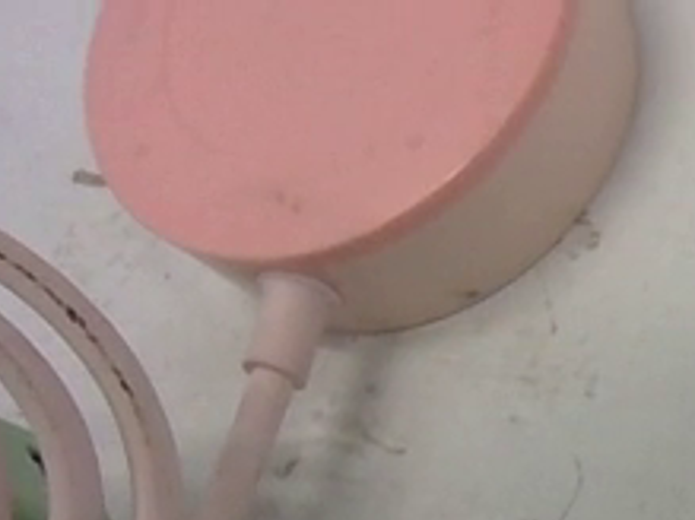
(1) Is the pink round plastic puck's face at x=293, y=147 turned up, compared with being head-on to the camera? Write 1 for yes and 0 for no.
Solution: 1
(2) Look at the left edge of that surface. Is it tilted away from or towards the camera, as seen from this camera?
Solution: Away.
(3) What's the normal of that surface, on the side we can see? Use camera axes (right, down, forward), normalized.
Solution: (-0.61, -0.52, -0.60)
